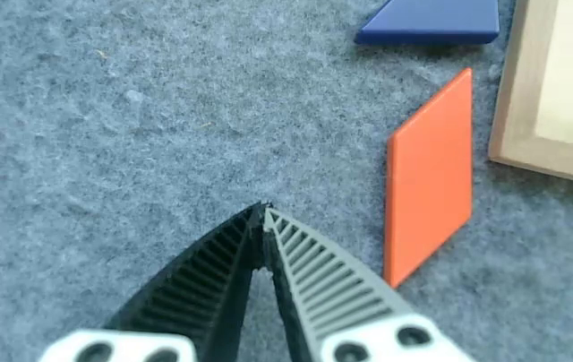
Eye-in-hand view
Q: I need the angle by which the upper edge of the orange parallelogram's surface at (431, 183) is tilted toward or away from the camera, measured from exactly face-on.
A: Away by 1°.
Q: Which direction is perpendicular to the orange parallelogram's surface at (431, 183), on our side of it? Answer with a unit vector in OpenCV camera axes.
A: [0.03, -0.01, -1.00]
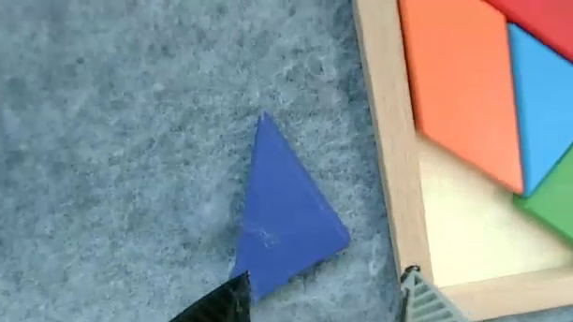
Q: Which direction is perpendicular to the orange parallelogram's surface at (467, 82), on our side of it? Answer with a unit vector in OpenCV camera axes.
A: [-0.04, 0.13, -0.99]
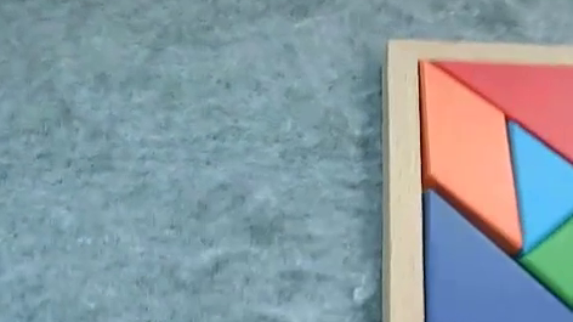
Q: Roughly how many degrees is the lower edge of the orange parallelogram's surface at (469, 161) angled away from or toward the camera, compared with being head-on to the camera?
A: Toward by 34°.
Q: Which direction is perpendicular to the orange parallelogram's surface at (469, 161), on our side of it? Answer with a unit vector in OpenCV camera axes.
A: [0.06, -0.55, -0.83]
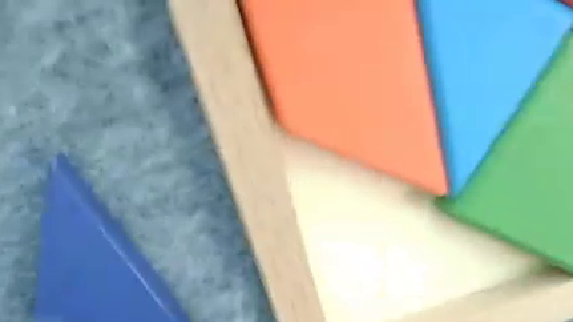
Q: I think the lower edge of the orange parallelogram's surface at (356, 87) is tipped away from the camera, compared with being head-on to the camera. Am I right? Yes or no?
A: Yes.
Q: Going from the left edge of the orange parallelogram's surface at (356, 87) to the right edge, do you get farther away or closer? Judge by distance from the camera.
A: Farther away.
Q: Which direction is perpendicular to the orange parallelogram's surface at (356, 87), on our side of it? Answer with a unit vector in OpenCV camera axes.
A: [0.22, 0.27, -0.94]
